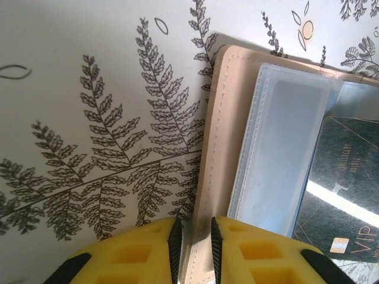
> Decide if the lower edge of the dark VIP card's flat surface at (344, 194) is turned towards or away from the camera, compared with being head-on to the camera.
Away
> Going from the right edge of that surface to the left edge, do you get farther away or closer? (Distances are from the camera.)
Closer
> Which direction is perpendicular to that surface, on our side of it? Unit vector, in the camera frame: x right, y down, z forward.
x=0.13, y=0.31, z=-0.94
